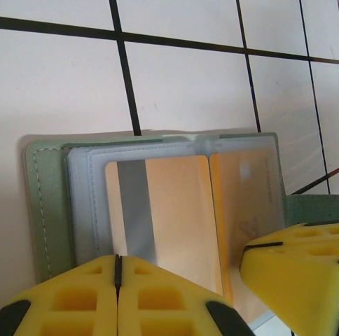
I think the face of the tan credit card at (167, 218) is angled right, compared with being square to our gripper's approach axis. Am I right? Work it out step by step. Normal (right, down, forward): [0.69, -0.08, -0.72]
Fingers: [-0.17, -0.44, 0.88]
Result: Yes.
